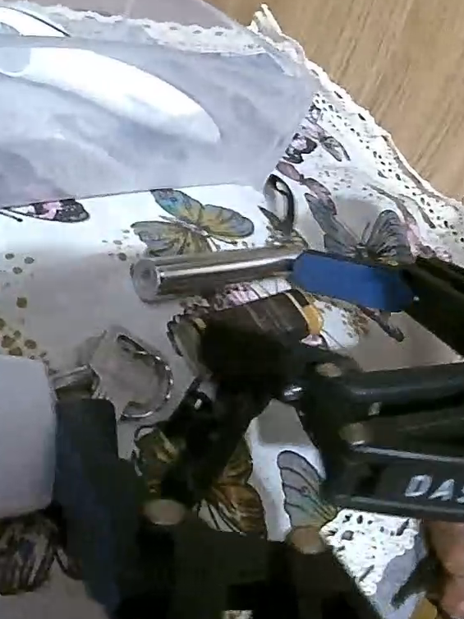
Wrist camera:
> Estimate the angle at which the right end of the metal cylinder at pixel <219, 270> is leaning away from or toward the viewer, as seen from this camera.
43° away
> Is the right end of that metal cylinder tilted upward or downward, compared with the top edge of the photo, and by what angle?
11° up
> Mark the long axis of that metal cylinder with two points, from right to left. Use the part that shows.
<304, 253> and <132, 285>
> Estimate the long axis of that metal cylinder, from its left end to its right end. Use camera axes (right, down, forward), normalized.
(0.72, -0.17, 0.67)
